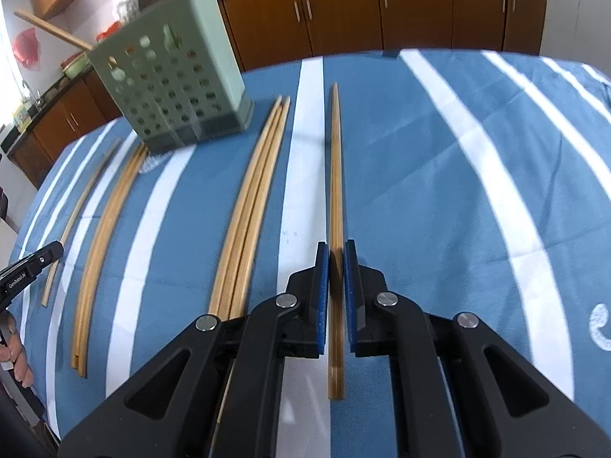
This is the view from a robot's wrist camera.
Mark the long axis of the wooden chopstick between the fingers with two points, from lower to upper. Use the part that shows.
(336, 399) and (336, 83)

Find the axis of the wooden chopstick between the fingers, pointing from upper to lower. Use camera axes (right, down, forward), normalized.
[-0.07, 0.85, -0.52]

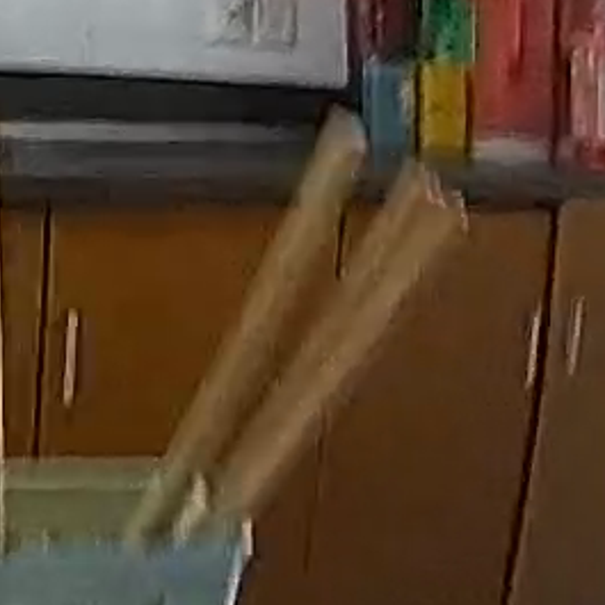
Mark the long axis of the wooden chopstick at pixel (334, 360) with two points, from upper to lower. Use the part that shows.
(449, 190) and (210, 525)

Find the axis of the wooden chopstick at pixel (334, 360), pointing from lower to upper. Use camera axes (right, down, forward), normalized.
[0.59, -0.80, -0.11]

